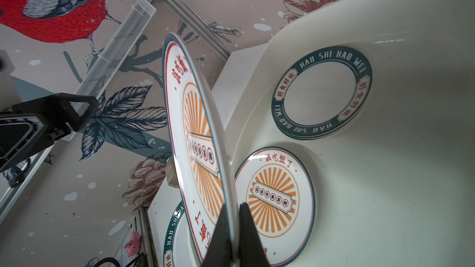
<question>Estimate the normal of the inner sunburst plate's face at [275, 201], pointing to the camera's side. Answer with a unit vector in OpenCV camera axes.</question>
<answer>[-0.68, -0.40, -0.61]</answer>
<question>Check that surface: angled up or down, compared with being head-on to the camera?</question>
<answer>Up.</answer>
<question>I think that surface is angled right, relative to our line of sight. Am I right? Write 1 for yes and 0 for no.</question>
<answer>0</answer>
